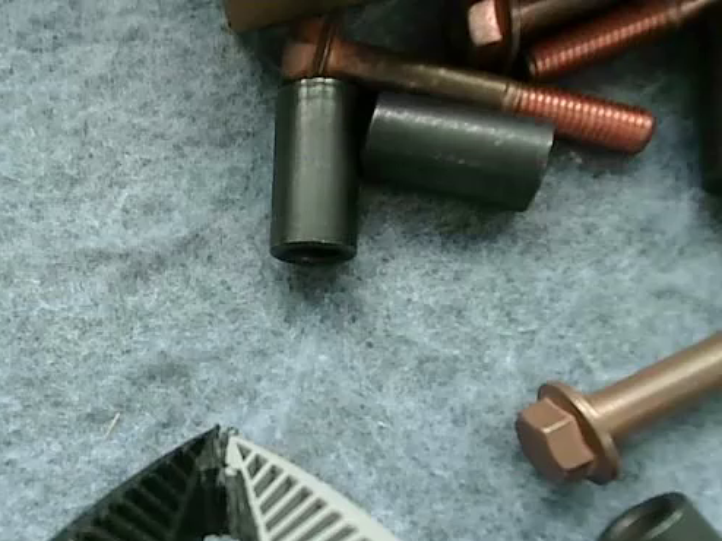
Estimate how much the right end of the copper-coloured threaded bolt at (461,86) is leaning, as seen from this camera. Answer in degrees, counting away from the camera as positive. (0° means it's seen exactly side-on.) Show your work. Ends: right (652,133); left (286,44)
Axis, left to right (right, down, forward): x=0.96, y=0.27, z=0.03
Result: 5
